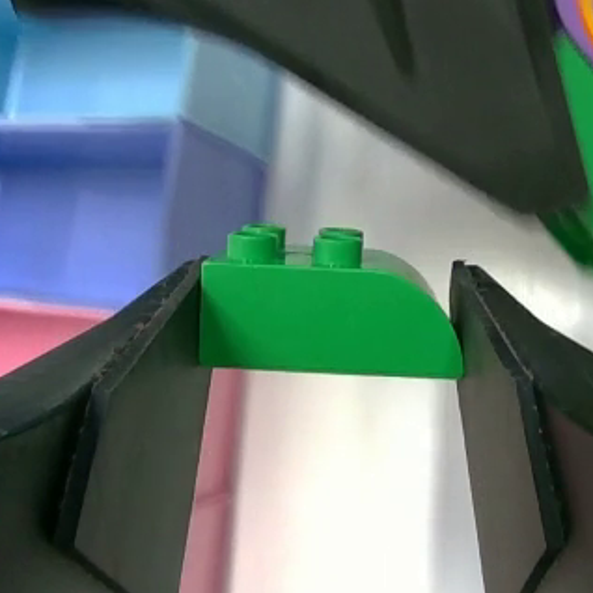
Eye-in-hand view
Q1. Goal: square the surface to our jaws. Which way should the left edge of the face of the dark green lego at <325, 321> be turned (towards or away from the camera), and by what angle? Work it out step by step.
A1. Normal (right, down, forward): [-0.10, 0.22, -0.97]
Line between the fingertips: [1.00, 0.00, -0.09]
Result: 0 degrees

